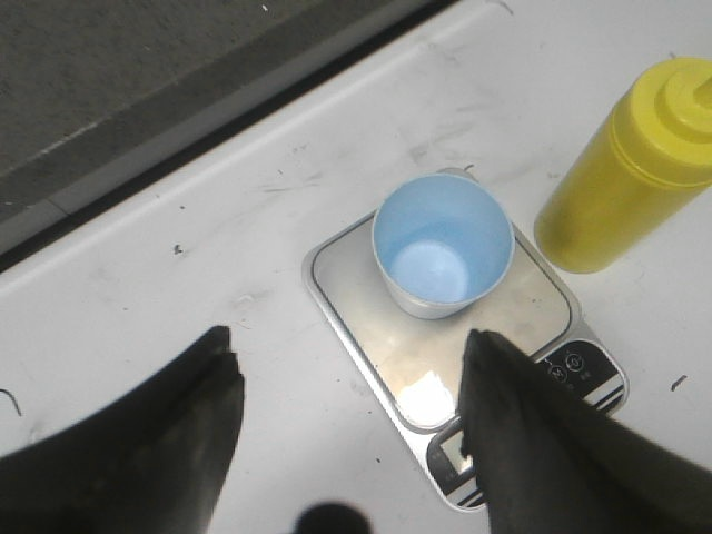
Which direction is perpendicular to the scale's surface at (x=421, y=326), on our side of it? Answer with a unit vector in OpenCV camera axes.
(-0.04, -0.27, -0.96)
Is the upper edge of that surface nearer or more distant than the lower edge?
More distant.
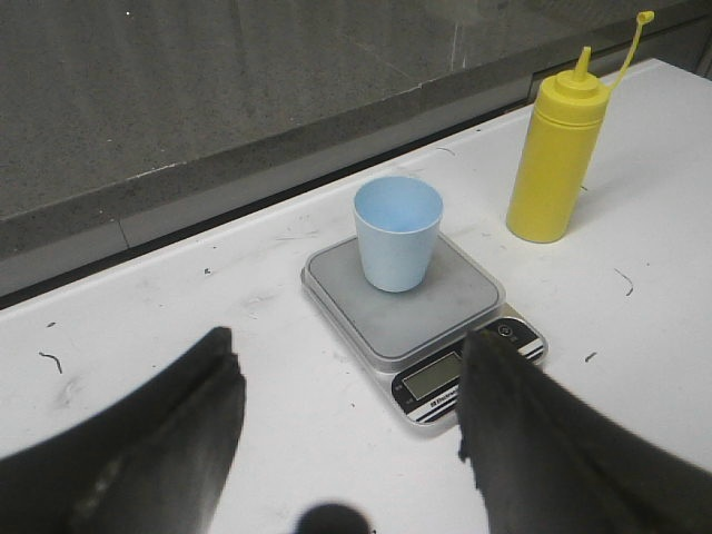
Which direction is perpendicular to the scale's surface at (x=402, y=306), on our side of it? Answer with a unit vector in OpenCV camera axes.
(0.00, -0.70, -0.71)
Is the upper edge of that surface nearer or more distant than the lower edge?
More distant.
